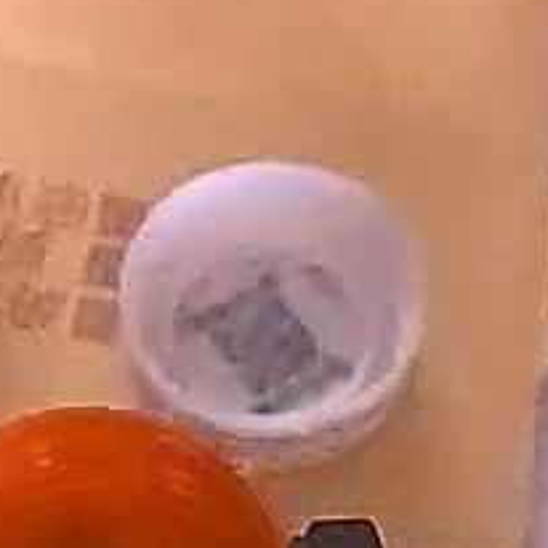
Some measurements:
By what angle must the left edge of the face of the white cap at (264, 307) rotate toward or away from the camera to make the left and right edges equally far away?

turn it 1 deg toward the camera

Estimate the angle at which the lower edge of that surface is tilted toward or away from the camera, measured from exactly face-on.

22 deg toward

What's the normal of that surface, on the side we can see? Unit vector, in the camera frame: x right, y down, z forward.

x=0.00, y=-0.39, z=-0.92

